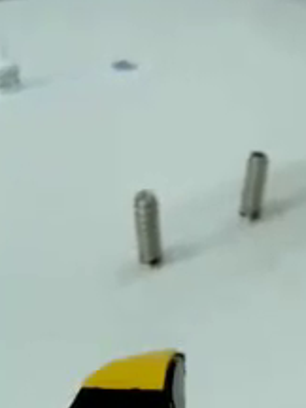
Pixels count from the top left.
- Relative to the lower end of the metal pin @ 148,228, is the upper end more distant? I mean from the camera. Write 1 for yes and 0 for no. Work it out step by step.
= Ends: upper 145,191; lower 151,265
Axis, lower to upper (right, down, forward): x=-0.03, y=-0.77, z=-0.64
Result: 0
